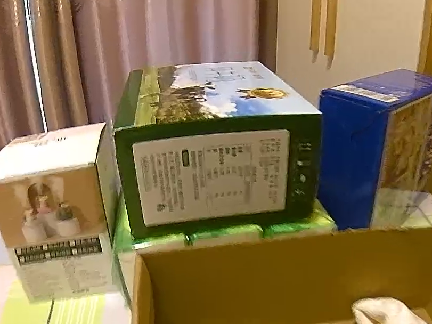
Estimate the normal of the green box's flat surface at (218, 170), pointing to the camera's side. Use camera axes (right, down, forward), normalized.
x=0.14, y=0.39, z=-0.91

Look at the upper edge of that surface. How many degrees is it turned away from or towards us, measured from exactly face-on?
25° towards

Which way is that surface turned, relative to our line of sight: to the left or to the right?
Right

